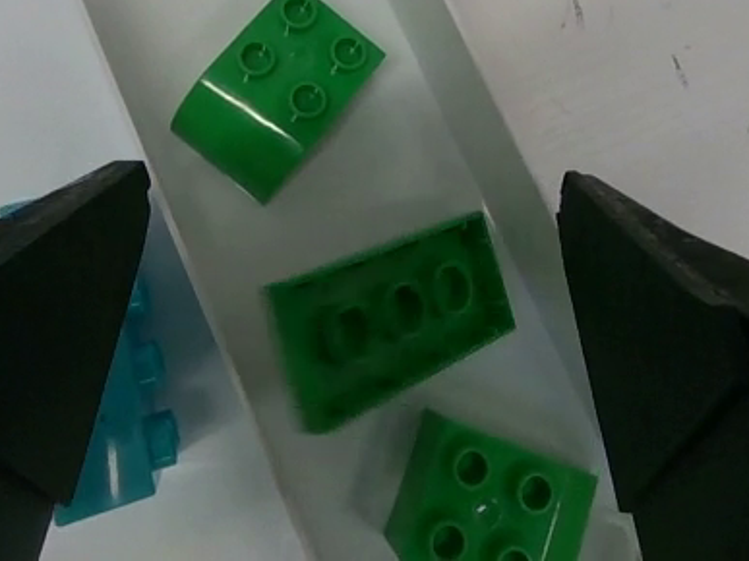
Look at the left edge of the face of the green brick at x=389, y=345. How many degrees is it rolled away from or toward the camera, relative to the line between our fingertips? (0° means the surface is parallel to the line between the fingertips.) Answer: toward the camera by 17 deg
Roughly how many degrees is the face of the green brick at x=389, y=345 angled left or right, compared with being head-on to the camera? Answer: right by 18 deg
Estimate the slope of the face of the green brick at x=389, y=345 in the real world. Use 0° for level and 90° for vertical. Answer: 7 deg
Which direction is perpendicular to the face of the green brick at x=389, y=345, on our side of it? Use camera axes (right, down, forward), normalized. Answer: (0.28, -0.10, -0.95)
